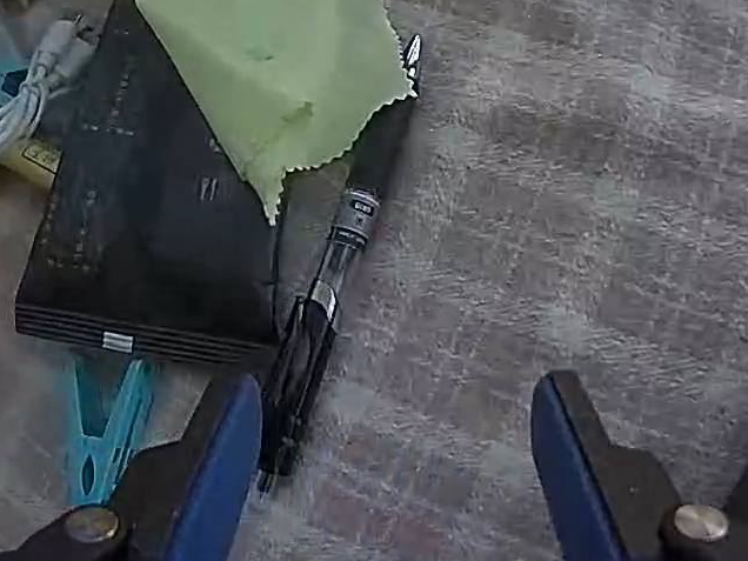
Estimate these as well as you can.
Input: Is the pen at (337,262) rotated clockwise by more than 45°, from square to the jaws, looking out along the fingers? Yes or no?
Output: no
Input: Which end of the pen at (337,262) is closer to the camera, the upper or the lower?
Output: the lower end
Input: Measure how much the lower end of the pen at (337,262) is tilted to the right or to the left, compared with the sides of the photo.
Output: to the left by 20°
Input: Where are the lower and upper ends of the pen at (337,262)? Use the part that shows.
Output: (255,487) and (422,36)
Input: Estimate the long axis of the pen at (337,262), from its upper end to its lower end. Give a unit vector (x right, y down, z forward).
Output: (-0.33, 0.93, -0.19)
